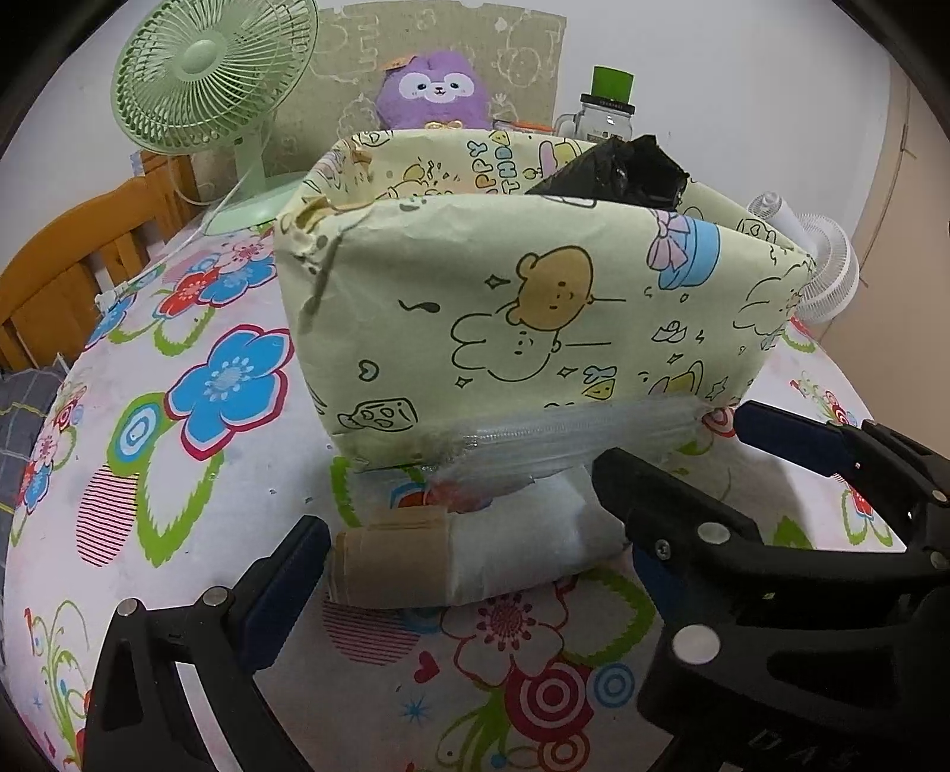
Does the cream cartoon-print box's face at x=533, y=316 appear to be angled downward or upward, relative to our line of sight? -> down
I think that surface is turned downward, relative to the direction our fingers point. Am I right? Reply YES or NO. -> YES
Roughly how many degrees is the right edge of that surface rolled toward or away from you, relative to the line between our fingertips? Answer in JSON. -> {"direction": "away", "degrees": 14}
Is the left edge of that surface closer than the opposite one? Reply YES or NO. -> YES
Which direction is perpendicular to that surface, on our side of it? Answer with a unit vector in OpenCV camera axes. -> x=0.24, y=0.74, z=-0.63
